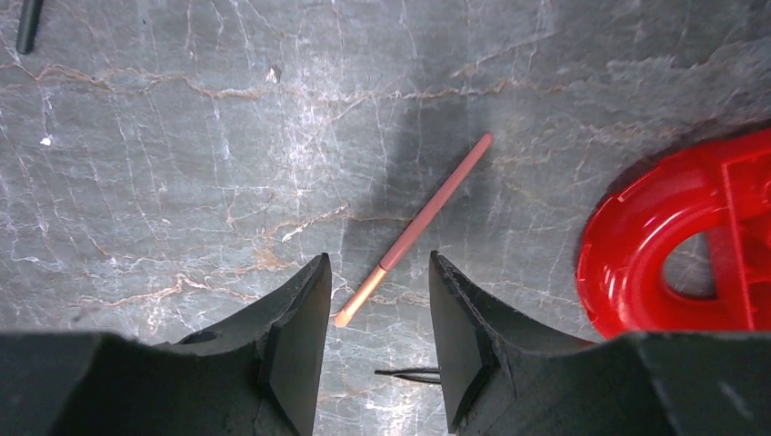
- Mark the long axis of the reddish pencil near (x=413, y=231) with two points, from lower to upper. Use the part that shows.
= (x=336, y=325) and (x=491, y=135)
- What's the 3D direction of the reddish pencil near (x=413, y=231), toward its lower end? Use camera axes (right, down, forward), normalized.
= (-0.56, 0.74, 0.37)
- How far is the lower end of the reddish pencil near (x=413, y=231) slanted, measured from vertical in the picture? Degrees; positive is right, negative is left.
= -39
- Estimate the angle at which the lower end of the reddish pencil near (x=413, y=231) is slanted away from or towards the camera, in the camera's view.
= away from the camera by 23°
